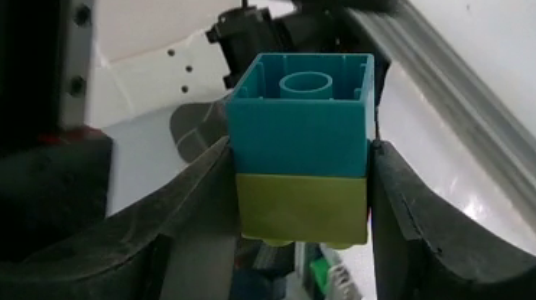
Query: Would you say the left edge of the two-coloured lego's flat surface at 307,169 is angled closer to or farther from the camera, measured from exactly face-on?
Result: Farther
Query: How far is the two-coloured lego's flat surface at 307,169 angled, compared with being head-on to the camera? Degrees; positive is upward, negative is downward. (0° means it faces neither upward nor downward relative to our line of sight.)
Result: -32
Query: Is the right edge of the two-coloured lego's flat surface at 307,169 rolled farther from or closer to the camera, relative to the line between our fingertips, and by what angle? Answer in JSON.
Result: {"direction": "closer", "degrees": 7}
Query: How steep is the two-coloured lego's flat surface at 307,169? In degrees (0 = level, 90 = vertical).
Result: 55°
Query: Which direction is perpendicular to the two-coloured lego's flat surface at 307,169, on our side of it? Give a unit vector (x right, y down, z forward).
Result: [-0.23, 0.49, -0.84]
